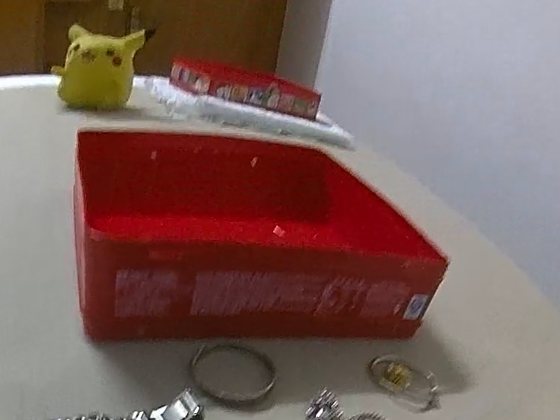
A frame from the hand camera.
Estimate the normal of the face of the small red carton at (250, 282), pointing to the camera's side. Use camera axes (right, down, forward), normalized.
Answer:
[0.37, 0.40, -0.84]
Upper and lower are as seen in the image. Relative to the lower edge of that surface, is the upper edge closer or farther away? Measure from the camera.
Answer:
closer
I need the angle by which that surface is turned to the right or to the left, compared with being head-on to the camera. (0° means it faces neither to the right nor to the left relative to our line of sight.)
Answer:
right by 21 degrees
